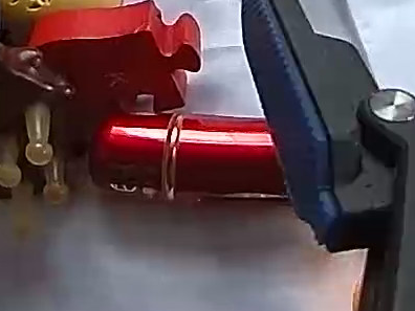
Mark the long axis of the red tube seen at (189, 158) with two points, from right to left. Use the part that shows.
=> (289, 161) and (90, 149)
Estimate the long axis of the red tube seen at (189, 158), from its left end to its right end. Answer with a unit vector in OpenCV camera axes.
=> [0.99, 0.07, -0.09]
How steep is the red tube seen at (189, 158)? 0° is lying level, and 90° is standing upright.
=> 1 degree
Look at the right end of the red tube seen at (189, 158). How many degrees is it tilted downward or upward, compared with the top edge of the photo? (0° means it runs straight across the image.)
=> downward by 4 degrees
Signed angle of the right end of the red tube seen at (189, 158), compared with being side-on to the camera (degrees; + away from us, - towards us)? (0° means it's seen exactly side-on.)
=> -7
